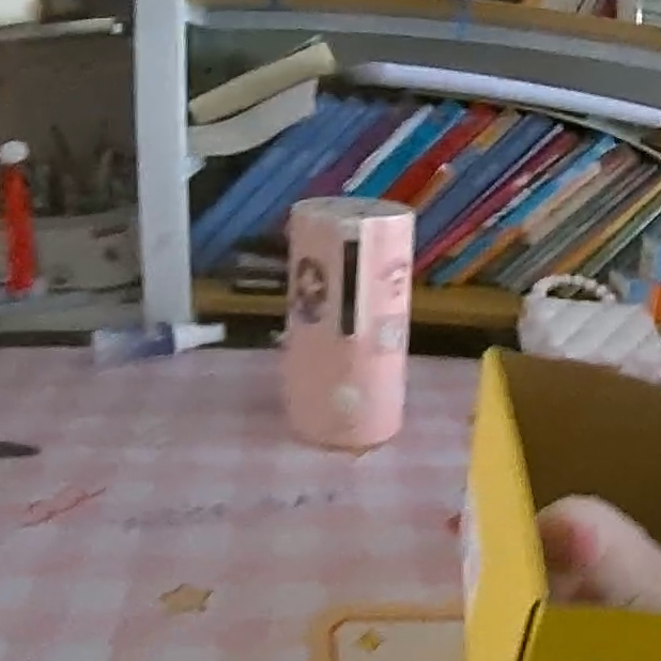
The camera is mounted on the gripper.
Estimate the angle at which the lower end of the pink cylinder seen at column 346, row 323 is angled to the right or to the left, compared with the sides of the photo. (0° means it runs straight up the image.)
3 degrees left
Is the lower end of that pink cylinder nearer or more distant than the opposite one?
more distant
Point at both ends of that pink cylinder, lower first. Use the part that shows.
column 339, row 448 and column 354, row 197
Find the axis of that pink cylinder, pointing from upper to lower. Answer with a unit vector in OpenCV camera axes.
(-0.05, 0.95, 0.31)
